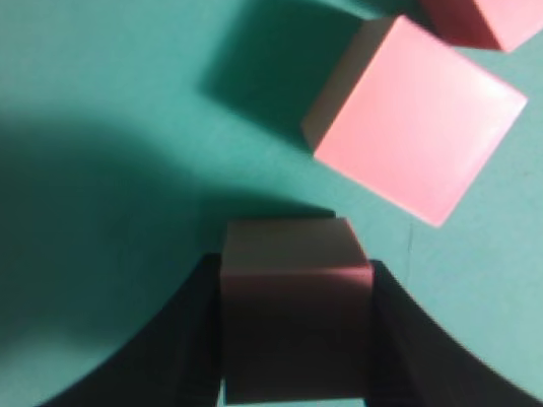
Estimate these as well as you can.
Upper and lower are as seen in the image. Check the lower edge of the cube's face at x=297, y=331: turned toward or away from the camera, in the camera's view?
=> Away
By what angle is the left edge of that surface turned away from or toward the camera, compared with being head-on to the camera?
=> Toward by 5 deg
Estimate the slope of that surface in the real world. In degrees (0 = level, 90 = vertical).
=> 3 deg
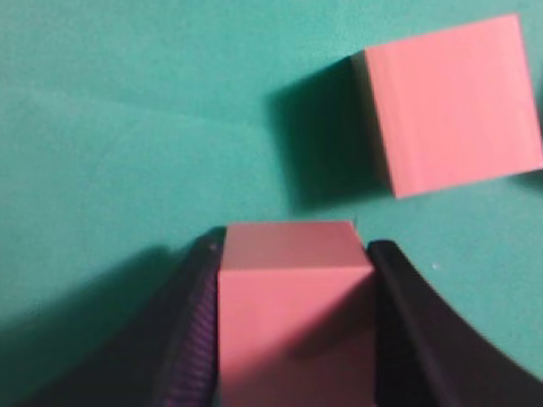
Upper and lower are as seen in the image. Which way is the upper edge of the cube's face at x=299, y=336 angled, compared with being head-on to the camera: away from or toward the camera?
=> Toward
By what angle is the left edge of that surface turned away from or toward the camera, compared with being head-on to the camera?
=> Toward by 5 deg
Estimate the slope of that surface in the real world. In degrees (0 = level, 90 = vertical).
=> 6 deg
